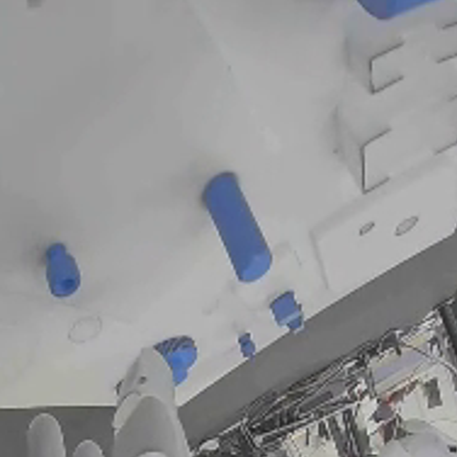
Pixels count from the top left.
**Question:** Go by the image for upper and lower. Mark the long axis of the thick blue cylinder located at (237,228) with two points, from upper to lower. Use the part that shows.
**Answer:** (214,178) and (259,277)

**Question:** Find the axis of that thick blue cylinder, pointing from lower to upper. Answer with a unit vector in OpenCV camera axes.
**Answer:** (-0.40, -0.75, 0.53)

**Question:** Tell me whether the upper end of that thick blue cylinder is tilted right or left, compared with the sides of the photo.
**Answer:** left

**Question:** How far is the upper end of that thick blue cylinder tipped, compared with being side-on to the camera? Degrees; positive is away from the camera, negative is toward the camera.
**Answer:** 32

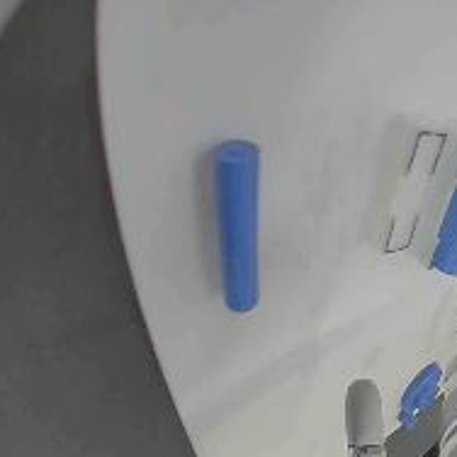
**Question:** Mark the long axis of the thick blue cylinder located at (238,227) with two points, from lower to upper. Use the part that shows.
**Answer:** (241,311) and (240,141)

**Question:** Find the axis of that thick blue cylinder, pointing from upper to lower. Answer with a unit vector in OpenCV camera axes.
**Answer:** (0.06, 0.85, 0.52)

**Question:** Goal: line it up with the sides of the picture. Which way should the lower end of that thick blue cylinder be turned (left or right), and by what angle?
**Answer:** 0°

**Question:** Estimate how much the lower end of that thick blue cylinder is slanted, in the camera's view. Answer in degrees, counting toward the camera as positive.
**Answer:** -32

